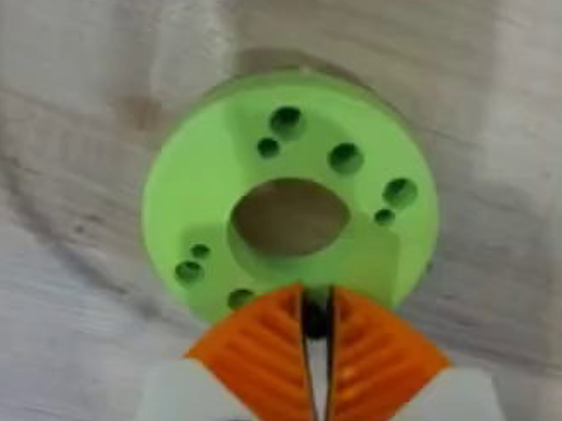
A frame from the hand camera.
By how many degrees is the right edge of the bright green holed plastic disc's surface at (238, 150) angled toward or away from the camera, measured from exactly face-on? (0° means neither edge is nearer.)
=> toward by 5 degrees
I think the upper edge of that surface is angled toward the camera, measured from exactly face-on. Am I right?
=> yes
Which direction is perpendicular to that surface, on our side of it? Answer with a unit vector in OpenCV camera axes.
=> x=-0.02, y=0.44, z=-0.90
